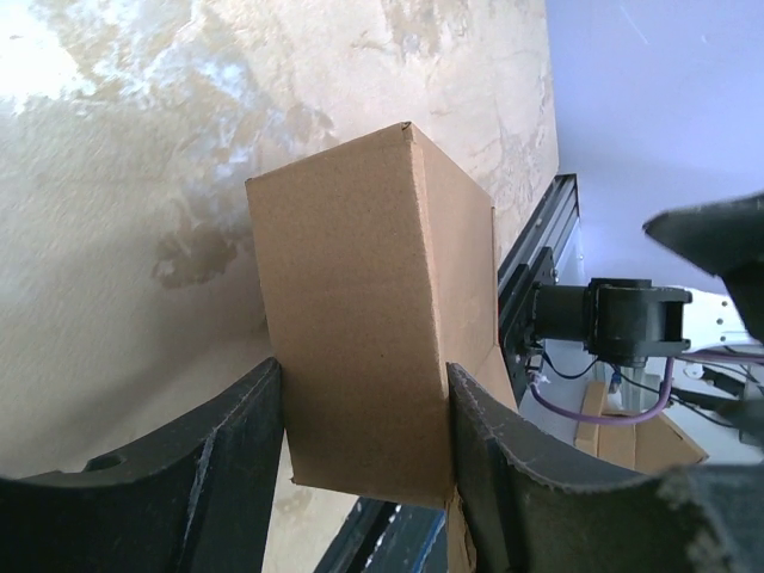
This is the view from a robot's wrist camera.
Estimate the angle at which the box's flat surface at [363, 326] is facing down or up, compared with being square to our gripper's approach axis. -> 40° up
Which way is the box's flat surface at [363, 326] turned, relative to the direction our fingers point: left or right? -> Left
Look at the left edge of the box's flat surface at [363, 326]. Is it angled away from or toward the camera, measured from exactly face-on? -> Away
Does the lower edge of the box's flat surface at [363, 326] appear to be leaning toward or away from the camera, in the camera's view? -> Away
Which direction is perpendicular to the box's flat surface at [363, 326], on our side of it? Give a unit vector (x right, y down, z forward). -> x=-0.36, y=0.13, z=-0.92
